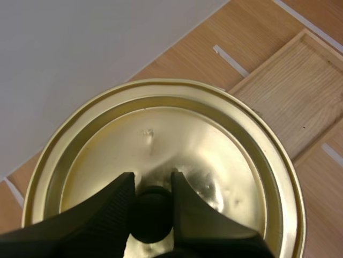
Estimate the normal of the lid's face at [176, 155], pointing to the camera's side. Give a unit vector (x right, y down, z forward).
x=-0.06, y=-0.15, z=-0.99

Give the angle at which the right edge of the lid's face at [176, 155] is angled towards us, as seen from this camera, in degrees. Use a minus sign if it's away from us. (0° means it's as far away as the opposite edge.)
2

